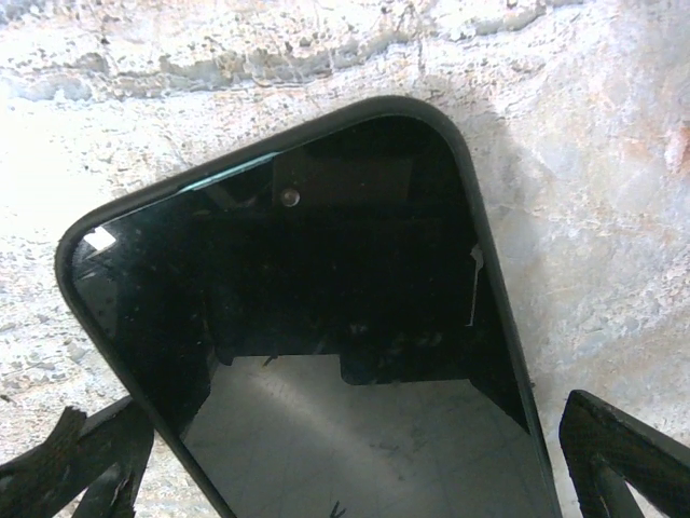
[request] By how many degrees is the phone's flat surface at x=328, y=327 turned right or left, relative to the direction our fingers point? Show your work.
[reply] Normal (right, down, forward): (0.02, 0.38, -0.92)
Fingers: (0.02, -0.44, 0.90)
Result: right by 3°
